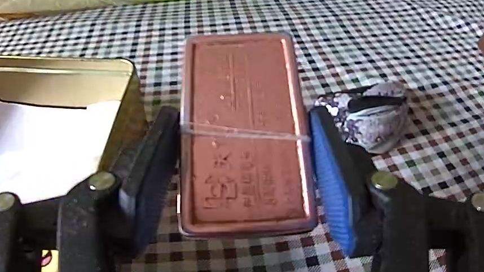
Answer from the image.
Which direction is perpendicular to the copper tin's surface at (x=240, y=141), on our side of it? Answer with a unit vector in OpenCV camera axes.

[0.04, -0.32, -0.95]

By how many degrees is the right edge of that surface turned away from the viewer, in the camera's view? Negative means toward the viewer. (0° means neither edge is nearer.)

2

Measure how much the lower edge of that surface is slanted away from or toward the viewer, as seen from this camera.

18° toward

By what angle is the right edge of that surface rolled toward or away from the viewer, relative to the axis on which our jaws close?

2° away

